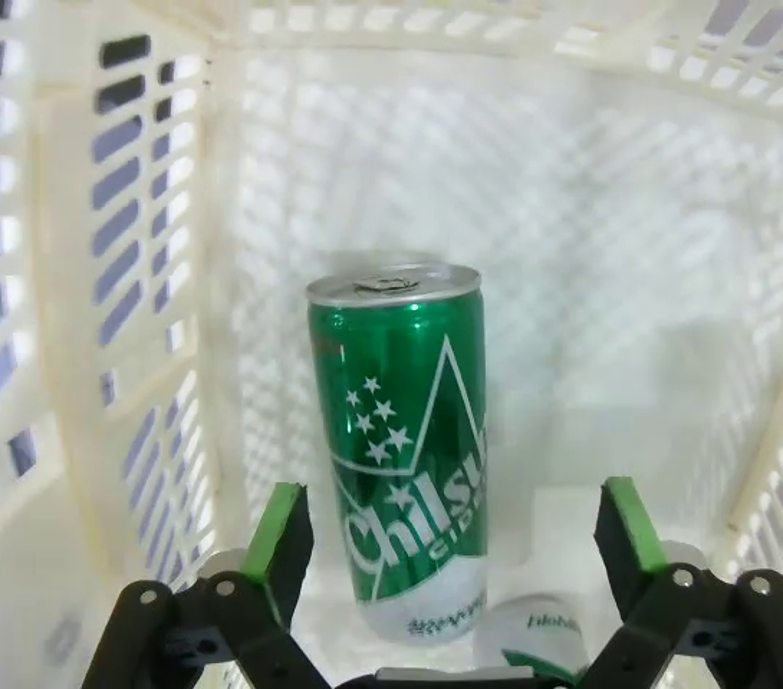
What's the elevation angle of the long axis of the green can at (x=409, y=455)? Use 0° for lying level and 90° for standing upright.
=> 4°
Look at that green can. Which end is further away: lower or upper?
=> Lower
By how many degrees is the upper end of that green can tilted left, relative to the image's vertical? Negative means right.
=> 6
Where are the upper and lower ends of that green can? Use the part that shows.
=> (x=389, y=267) and (x=431, y=643)
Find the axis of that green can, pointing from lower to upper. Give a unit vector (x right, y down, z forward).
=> x=-0.10, y=-0.96, z=-0.25
